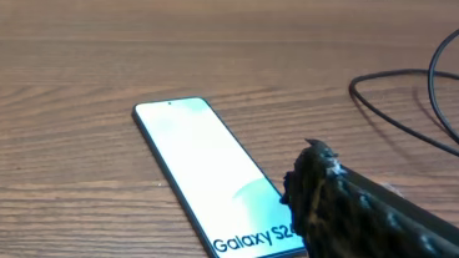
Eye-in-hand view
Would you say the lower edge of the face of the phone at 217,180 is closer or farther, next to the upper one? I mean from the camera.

closer

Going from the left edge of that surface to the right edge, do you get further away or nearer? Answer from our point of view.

further away

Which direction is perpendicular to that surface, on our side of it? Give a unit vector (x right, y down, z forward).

[0.27, -0.73, -0.63]

